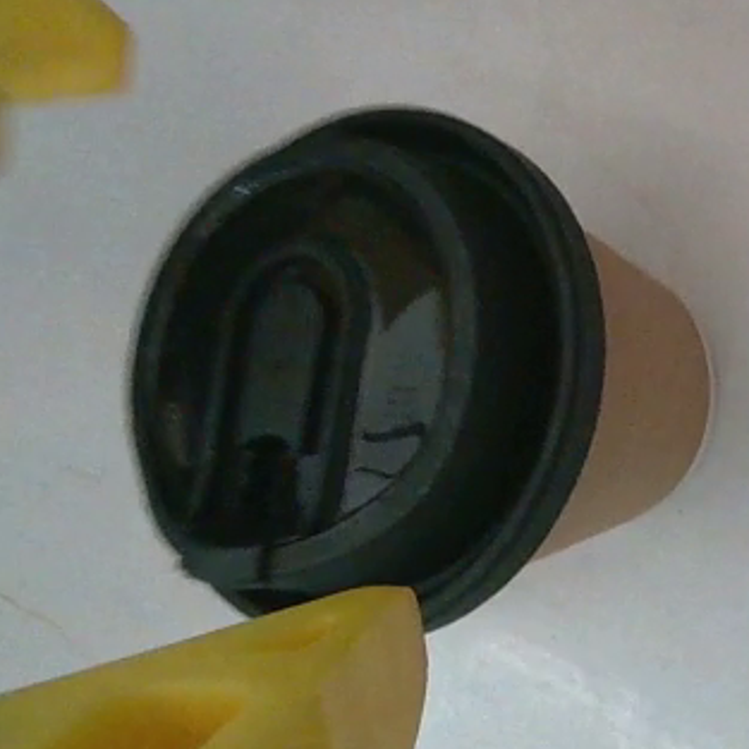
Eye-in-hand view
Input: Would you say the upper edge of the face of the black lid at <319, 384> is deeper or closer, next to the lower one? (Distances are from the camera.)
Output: deeper
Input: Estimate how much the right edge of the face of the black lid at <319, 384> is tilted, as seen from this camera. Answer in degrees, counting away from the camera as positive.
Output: -37
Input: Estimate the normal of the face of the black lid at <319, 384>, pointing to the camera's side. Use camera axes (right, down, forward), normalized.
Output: (-0.56, -0.16, -0.81)
